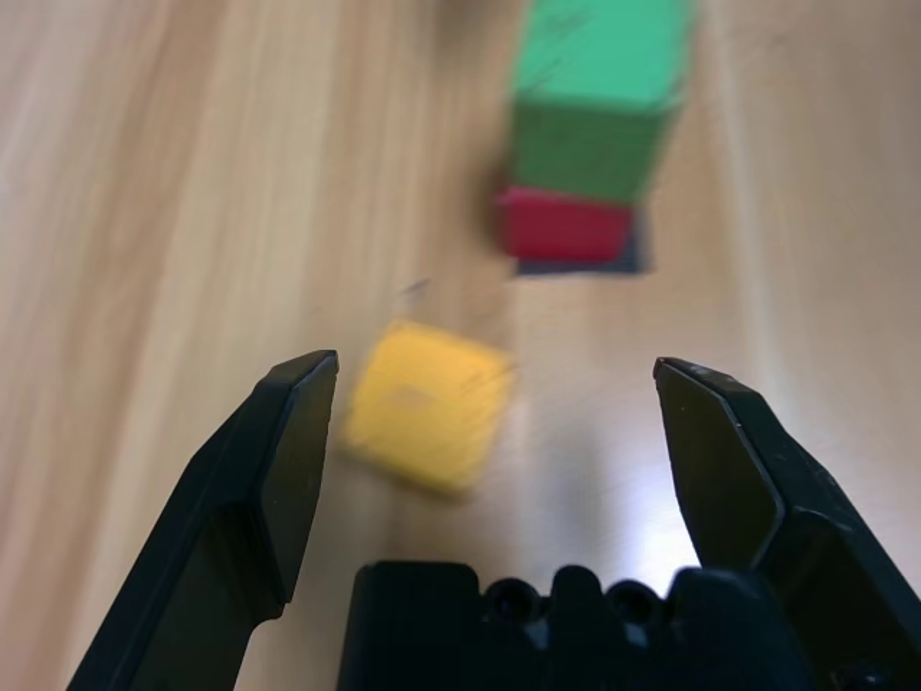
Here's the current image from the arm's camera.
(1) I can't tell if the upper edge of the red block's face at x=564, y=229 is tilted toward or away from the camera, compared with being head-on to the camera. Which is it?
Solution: toward
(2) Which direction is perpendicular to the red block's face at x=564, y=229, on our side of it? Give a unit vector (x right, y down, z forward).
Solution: (-0.13, 0.93, -0.34)
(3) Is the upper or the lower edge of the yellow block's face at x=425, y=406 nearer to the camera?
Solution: lower
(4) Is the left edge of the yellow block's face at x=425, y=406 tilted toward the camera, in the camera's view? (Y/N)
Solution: N
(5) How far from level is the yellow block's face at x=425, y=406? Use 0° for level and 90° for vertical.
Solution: 1°
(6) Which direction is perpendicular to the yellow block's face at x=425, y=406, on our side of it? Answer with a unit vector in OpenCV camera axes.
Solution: (-0.11, -0.37, -0.92)
